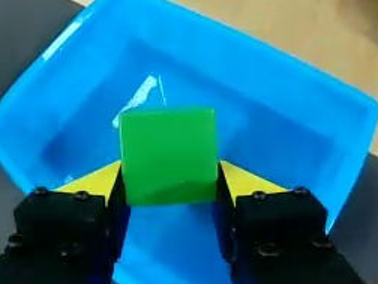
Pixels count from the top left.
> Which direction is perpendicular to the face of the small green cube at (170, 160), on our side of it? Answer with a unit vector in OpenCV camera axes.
(0.11, 0.21, -0.97)
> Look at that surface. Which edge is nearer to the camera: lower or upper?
upper
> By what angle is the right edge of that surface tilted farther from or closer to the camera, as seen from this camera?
3 degrees farther
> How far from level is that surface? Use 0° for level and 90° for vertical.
32 degrees
